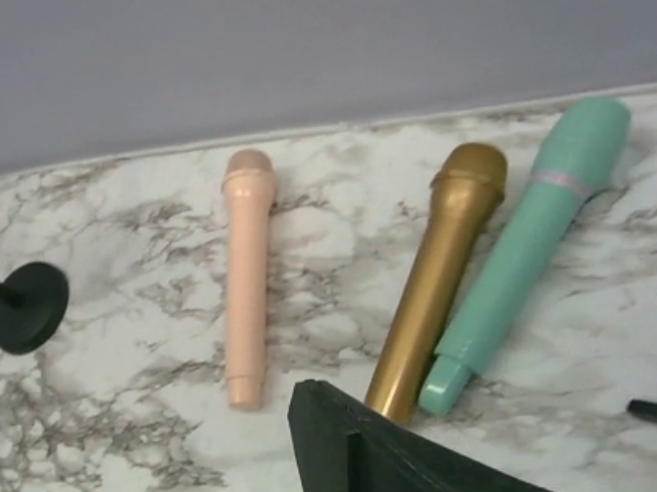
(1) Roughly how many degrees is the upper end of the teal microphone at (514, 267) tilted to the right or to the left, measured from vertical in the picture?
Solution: right by 31°
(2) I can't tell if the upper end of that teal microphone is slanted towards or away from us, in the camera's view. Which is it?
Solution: away
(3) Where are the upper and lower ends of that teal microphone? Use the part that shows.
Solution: (614, 99) and (428, 411)
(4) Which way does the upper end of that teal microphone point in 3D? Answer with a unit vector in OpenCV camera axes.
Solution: x=0.49, y=-0.84, z=0.23
